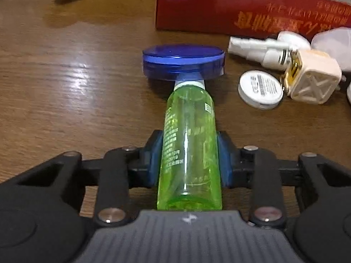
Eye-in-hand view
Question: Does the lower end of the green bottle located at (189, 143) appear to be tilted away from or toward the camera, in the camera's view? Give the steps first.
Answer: Ends: lower (189, 211); upper (189, 75)
Axis, upper to lower (right, down, forward): x=-0.04, y=0.70, z=-0.72
Result: toward the camera

